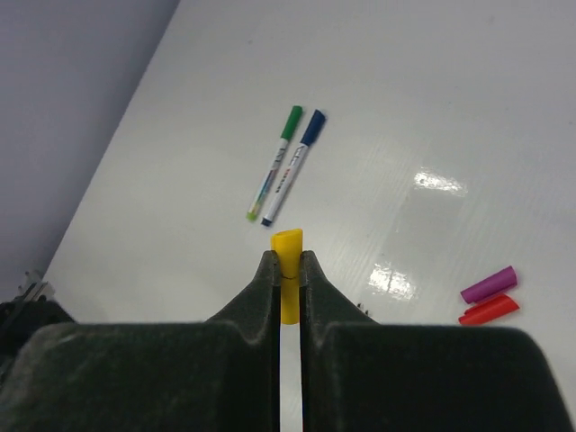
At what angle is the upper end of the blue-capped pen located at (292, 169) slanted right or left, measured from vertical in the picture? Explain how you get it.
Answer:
Ends: upper (321, 112); lower (264, 225)
Result: right by 27°
